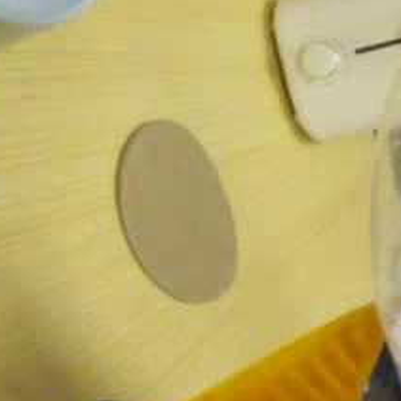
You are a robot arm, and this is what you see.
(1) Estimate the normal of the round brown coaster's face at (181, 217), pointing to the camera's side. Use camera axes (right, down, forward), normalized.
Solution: x=0.80, y=-0.19, z=-0.57
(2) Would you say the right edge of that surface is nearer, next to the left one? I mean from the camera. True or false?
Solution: False.
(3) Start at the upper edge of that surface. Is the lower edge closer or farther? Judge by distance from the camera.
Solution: Closer.
